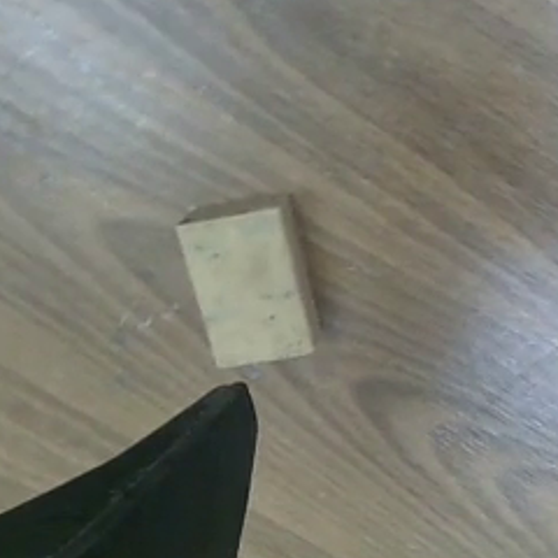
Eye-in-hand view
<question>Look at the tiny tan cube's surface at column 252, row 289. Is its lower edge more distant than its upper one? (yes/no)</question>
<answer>Yes</answer>
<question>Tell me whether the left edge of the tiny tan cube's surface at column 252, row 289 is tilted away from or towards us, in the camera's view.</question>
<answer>Away from us</answer>
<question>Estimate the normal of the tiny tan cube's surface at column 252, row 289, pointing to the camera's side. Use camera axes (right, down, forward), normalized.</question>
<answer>x=-0.18, y=0.33, z=-0.93</answer>
